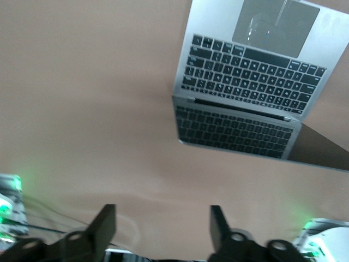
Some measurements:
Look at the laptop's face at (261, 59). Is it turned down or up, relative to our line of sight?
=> down
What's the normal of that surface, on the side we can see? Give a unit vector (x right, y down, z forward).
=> (0.06, 0.47, -0.88)
